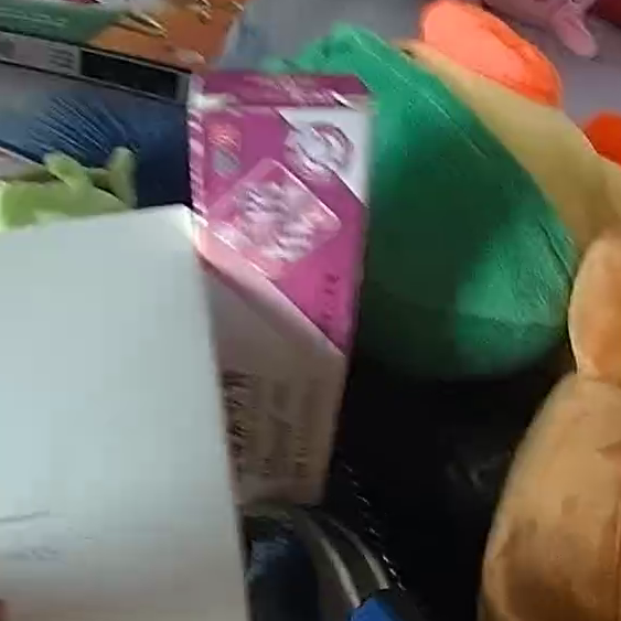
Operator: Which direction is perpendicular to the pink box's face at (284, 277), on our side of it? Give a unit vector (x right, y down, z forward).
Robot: [0.29, 0.43, -0.86]
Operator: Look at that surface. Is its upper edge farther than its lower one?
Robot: No.
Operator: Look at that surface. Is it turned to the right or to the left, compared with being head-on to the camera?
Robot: To the right.
